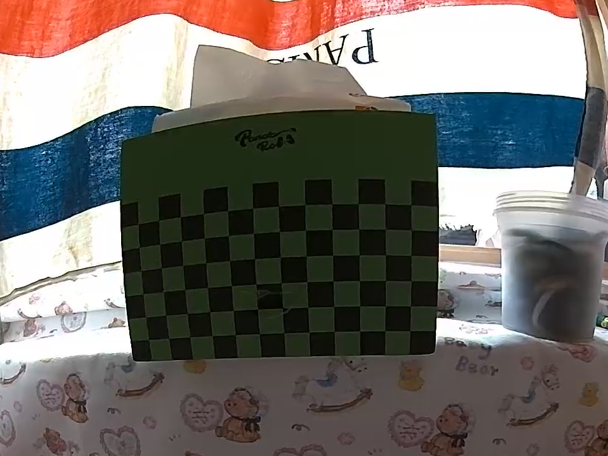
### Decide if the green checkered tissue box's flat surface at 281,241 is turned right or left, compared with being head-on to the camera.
Left.

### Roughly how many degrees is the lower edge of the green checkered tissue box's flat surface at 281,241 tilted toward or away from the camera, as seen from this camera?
Toward the camera by 1 degree.

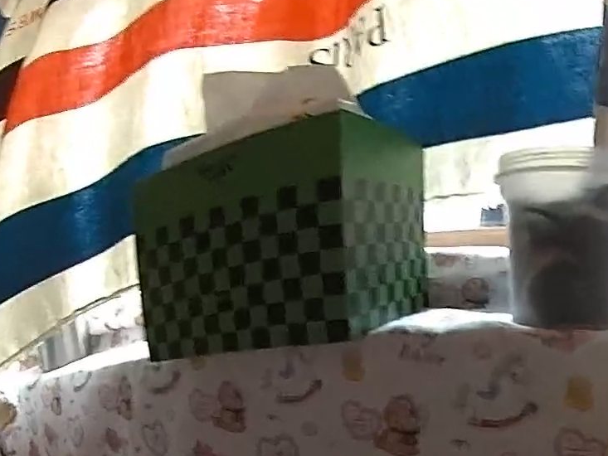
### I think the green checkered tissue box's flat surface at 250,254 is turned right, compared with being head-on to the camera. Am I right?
No.

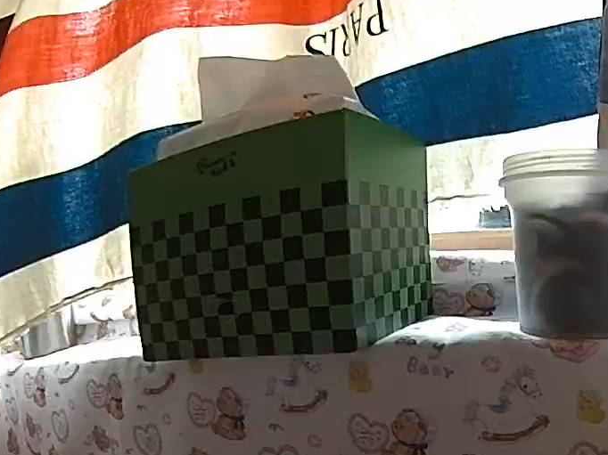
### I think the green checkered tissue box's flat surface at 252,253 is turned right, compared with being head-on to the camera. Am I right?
No.

